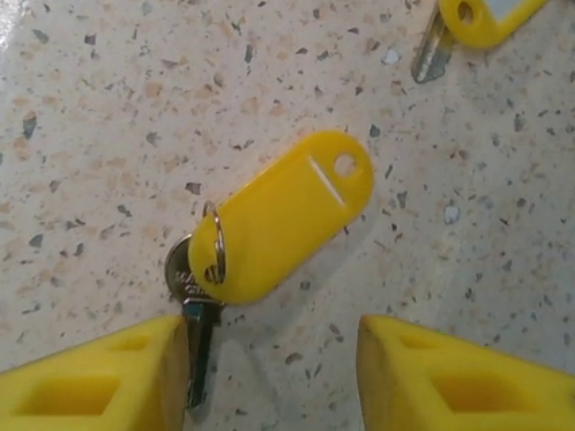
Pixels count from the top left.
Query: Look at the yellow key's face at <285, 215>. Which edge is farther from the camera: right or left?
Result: Right.
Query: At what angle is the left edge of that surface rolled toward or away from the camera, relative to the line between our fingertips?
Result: Toward by 16°.
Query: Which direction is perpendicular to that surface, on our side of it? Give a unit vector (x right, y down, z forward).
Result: (0.30, 0.06, -0.95)
